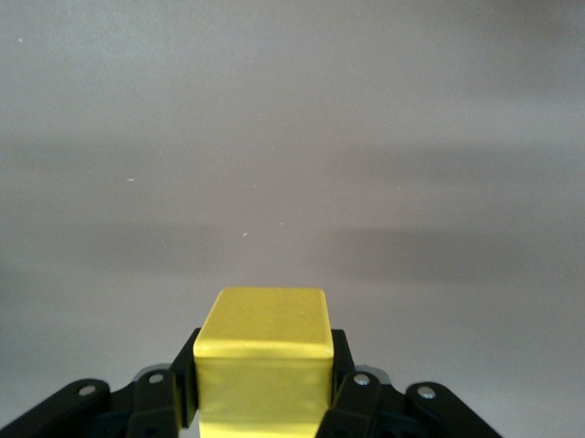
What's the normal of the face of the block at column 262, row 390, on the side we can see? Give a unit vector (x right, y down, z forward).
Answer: (-0.04, 0.23, -0.97)
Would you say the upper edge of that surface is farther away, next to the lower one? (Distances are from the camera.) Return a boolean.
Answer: False
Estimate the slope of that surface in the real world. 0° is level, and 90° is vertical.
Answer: 7 degrees.
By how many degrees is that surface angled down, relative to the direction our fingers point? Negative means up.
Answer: 7
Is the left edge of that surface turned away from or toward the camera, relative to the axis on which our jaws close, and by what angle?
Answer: Away by 2 degrees.
